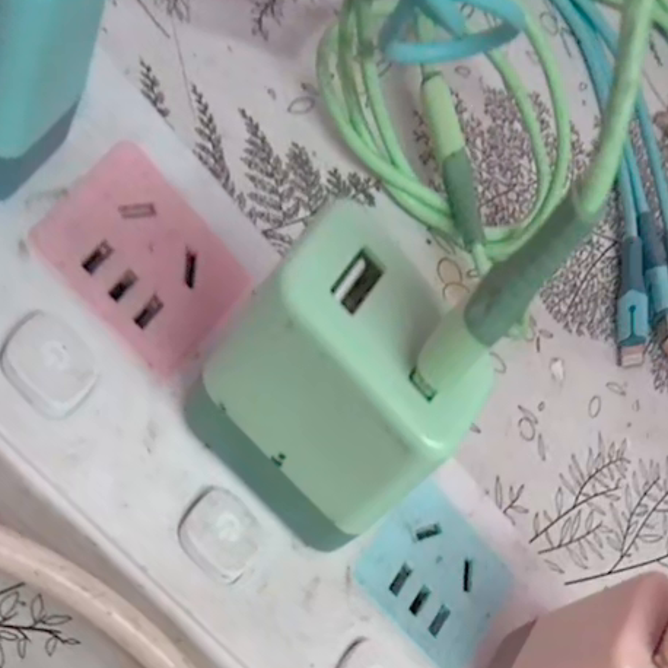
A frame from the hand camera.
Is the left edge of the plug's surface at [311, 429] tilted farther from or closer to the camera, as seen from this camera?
Farther.
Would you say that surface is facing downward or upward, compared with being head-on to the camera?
Down.
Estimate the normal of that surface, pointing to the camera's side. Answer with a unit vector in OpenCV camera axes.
[-0.48, 0.56, -0.68]
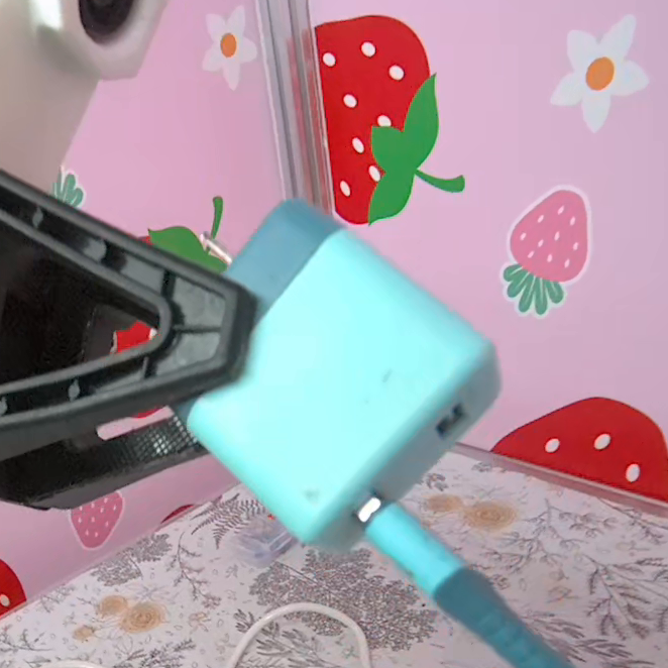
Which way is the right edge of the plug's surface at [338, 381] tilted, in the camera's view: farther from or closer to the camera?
Closer.
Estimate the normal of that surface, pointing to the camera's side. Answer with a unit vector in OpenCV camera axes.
[-0.26, -0.32, -0.91]
